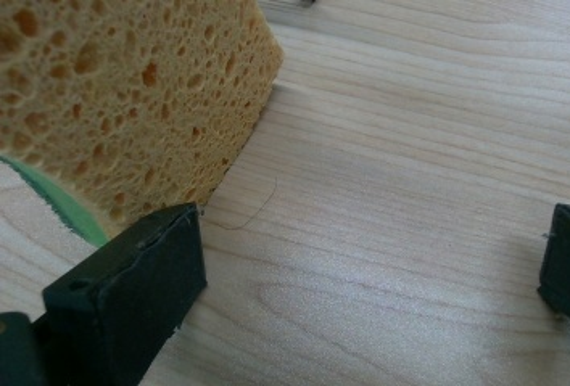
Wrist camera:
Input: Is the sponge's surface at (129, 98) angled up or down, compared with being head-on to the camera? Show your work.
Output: Normal (right, down, forward): x=0.87, y=0.32, z=-0.39
Result: down
